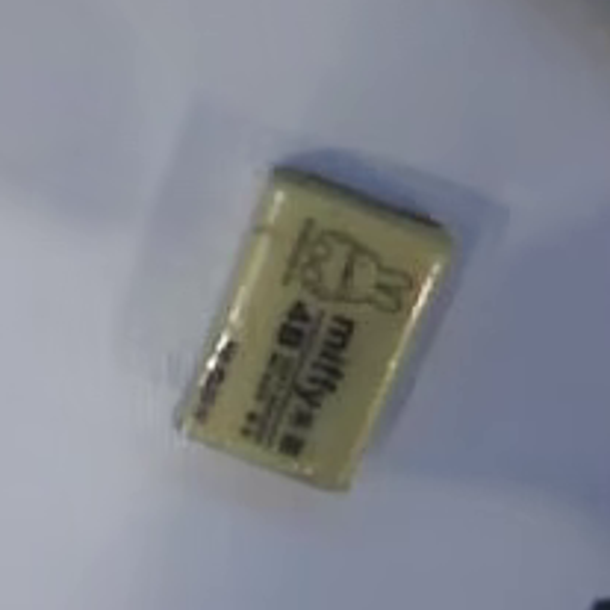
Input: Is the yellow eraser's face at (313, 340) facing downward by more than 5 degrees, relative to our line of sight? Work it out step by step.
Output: Normal (right, down, forward): (-0.03, 0.23, -0.97)
Result: yes
